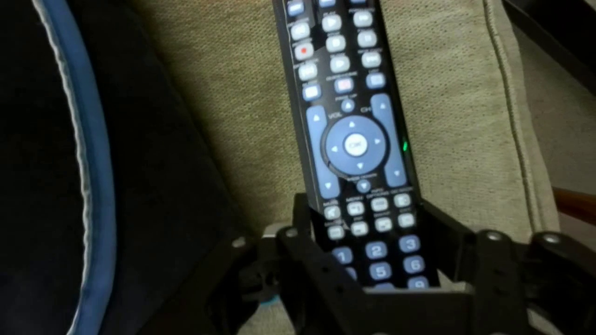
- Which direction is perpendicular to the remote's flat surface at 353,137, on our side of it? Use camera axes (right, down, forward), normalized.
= [-0.01, -0.06, -1.00]
